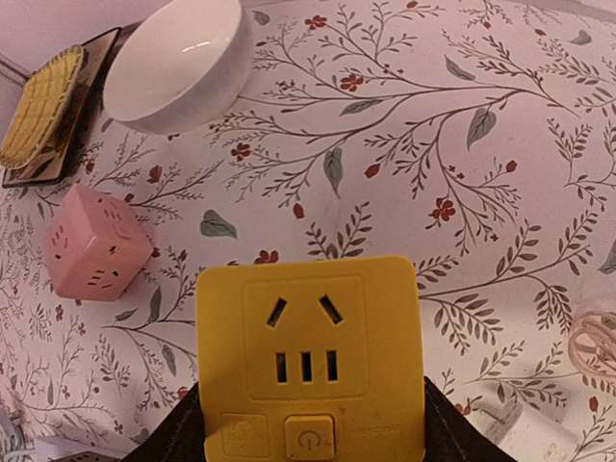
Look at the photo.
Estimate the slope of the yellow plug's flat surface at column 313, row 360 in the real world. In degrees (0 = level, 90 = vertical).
12 degrees.
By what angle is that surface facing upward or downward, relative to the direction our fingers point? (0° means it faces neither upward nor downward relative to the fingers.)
Up by 41 degrees.
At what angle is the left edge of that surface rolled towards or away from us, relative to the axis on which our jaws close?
Away by 4 degrees.
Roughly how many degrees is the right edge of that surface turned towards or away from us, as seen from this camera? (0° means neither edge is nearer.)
Towards by 4 degrees.
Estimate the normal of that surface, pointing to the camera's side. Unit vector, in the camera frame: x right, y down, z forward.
x=-0.09, y=-0.26, z=-0.96
